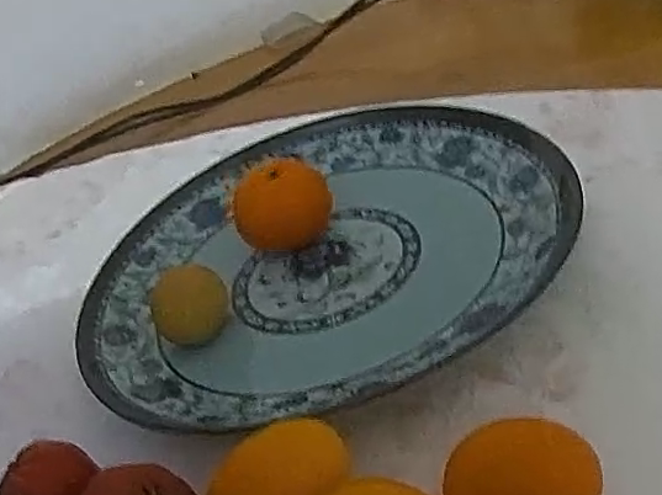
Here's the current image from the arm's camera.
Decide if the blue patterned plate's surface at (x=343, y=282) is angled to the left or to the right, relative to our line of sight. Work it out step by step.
Normal (right, down, forward): x=-0.30, y=-0.79, z=-0.54
Result: left
